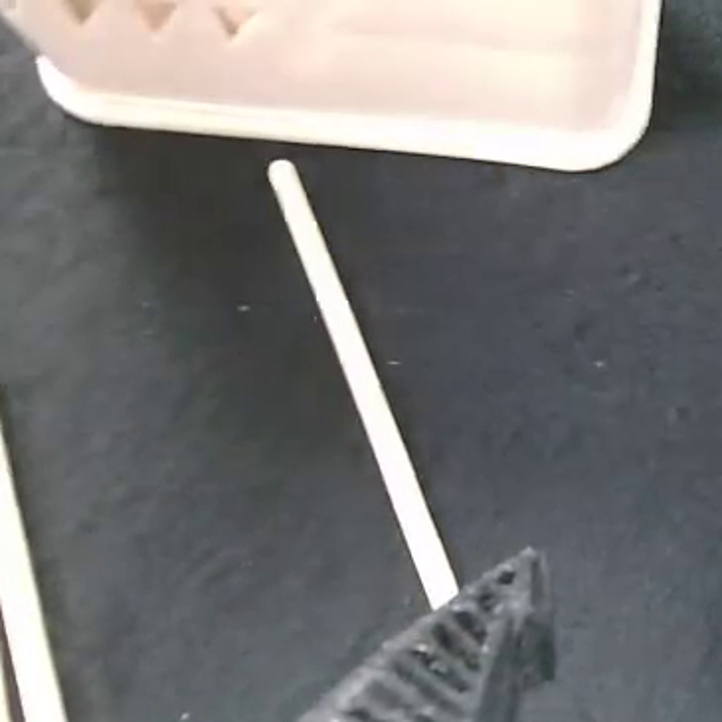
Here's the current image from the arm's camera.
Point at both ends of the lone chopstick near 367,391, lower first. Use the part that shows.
447,603 and 278,160

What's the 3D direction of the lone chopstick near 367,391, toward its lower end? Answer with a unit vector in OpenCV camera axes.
[0.30, 0.85, -0.43]

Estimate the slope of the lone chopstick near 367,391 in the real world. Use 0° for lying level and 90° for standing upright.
0°

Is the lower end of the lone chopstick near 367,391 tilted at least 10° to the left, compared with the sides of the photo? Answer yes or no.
no

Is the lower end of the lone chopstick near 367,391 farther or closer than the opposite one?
closer

